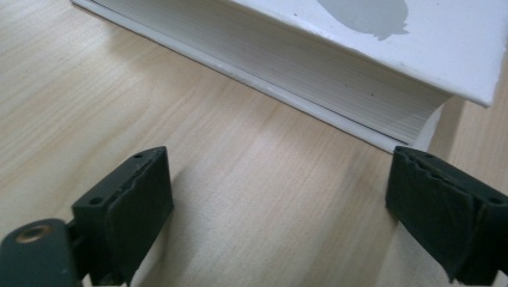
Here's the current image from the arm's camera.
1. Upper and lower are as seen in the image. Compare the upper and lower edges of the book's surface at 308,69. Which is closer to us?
The upper edge.
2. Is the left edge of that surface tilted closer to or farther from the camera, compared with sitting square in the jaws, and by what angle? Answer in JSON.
{"direction": "farther", "degrees": 29}
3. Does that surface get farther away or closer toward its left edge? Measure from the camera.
Farther away.
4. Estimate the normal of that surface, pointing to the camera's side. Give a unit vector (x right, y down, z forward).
[-0.48, 0.75, -0.45]
